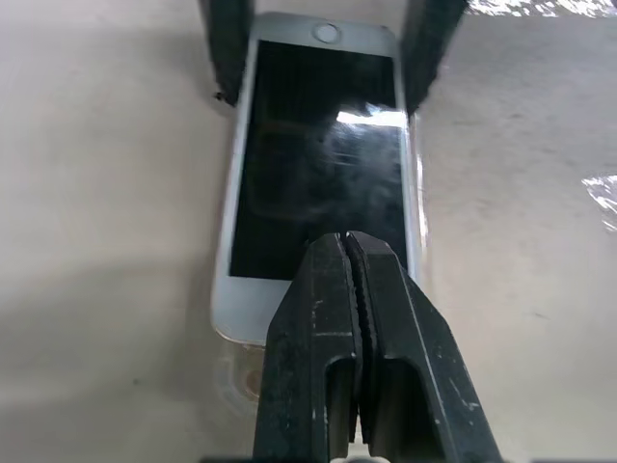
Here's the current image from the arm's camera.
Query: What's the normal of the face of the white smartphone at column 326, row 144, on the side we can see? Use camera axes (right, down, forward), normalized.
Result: (0.11, -0.38, -0.92)
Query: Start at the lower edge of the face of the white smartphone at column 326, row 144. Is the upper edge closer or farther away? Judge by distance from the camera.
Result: farther away
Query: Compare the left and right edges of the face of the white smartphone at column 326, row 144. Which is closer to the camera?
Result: left
